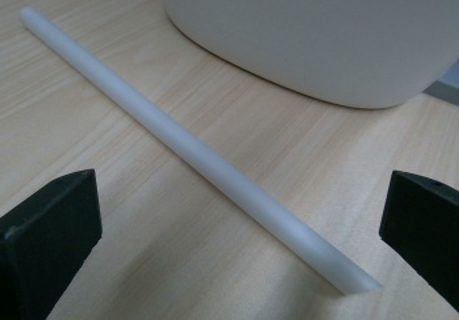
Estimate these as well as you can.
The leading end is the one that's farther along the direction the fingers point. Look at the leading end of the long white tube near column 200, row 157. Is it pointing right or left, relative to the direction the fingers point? Left.
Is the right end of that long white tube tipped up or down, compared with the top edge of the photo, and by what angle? Down by 39°.
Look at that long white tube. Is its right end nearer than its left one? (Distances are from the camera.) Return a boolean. True
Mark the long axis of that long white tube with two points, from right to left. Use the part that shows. column 371, row 296 and column 21, row 10
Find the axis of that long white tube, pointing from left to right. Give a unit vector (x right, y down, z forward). [0.76, 0.60, -0.24]
